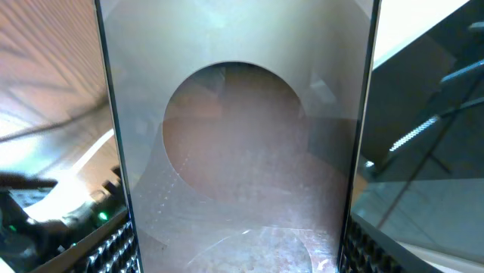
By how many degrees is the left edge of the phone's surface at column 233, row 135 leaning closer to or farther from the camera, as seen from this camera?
3 degrees farther

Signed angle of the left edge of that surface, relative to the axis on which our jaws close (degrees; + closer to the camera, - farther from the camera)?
0

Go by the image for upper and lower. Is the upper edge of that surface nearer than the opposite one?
yes

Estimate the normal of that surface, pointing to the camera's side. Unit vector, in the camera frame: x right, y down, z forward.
x=-0.01, y=0.29, z=-0.96

